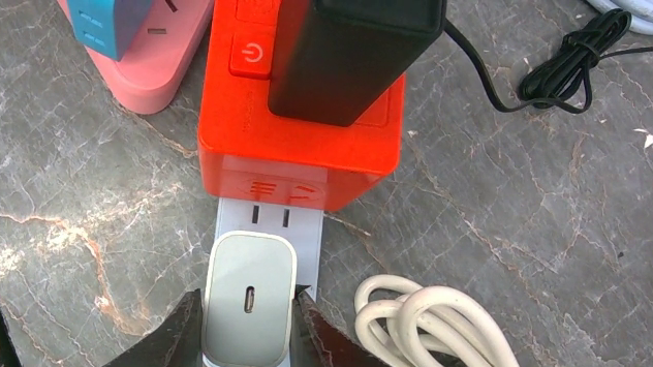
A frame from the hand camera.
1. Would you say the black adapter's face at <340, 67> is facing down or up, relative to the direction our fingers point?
down
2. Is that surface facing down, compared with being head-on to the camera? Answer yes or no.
yes
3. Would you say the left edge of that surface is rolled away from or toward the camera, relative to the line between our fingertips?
away
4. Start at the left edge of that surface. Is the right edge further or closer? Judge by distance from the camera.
closer
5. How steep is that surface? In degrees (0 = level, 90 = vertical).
89°
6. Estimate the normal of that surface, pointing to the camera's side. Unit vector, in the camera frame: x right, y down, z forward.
x=-0.13, y=0.95, z=-0.30
